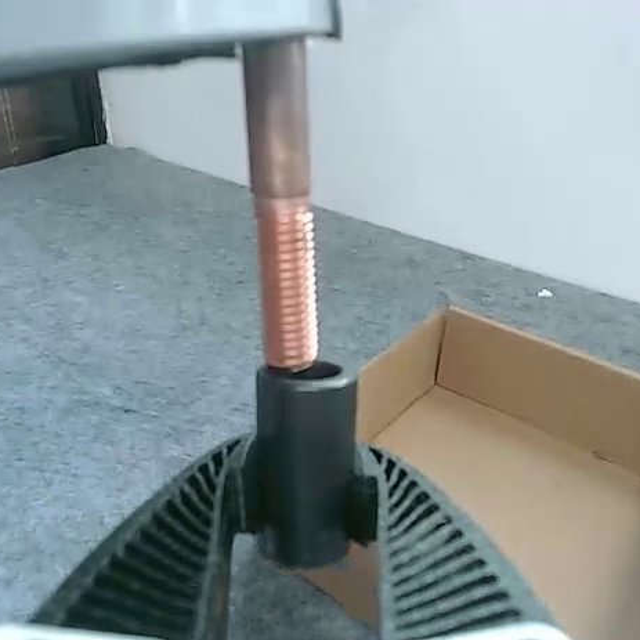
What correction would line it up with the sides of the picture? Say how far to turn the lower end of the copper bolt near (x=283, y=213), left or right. turn it 4° left
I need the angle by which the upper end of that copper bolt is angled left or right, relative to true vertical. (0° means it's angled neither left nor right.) 2° left
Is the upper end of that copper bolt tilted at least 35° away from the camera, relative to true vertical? no
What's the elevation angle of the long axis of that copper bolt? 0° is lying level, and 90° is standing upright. 75°
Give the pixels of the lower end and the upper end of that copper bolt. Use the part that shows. (x=293, y=370) and (x=270, y=39)
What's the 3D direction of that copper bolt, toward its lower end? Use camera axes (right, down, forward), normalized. (0.05, 0.96, 0.27)
